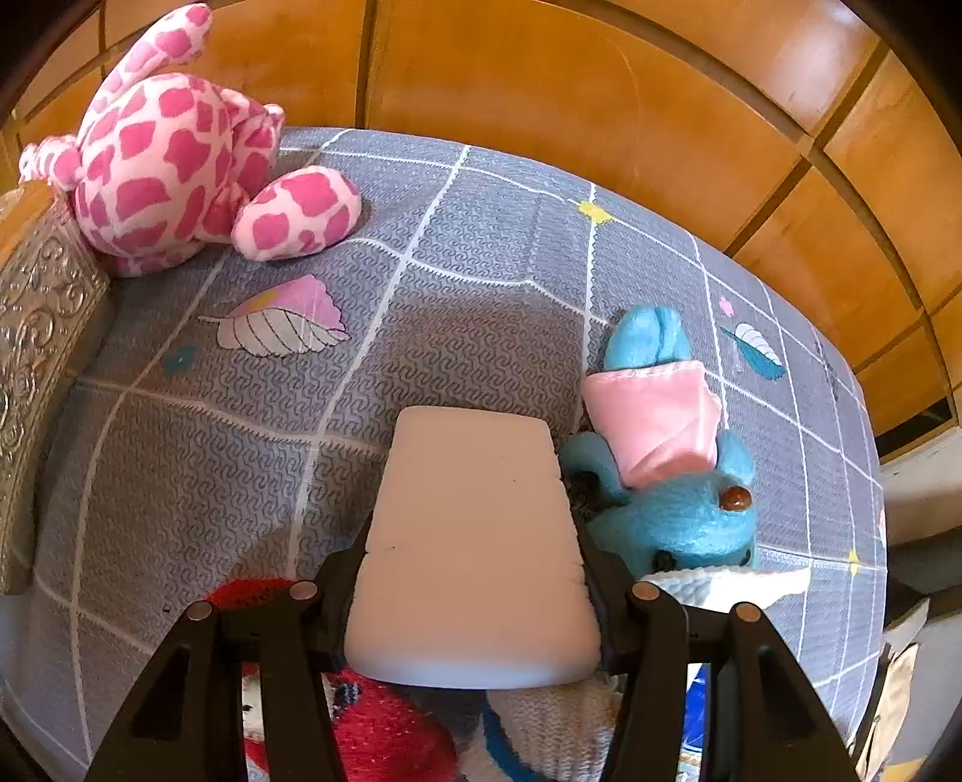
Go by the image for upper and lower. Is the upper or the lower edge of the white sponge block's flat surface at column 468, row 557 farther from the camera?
The upper edge
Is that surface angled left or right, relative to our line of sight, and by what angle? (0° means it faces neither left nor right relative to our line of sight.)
Right by 5°
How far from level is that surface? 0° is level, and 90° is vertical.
32°
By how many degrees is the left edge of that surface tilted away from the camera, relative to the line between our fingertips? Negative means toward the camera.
-5
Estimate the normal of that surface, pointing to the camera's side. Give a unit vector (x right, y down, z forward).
(0.09, -0.85, -0.52)
